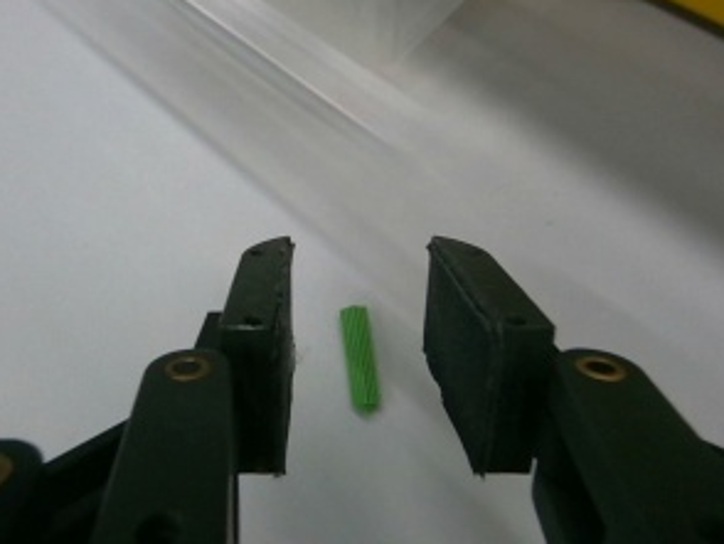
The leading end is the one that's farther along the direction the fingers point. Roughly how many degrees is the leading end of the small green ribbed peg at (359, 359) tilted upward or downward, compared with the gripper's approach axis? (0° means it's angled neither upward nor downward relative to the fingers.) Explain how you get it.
Ends: upper (352, 305); lower (367, 415)
Axis, lower to upper (right, down, forward): [-0.14, -0.92, 0.37]
Fingers: [-0.09, -0.35, 0.93]
Result: 47 degrees upward.

